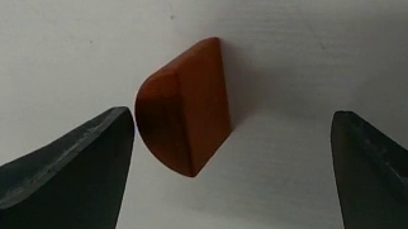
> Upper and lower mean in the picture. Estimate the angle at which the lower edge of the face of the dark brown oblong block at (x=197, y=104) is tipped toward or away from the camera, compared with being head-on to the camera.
away from the camera by 5°
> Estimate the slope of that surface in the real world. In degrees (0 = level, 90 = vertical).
87°
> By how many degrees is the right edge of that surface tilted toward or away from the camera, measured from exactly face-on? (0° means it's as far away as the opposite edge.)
away from the camera by 59°
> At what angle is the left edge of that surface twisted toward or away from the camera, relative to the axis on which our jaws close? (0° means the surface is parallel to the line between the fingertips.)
toward the camera by 65°
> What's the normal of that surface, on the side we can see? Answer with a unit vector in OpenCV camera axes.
[0.86, 0.06, -0.51]
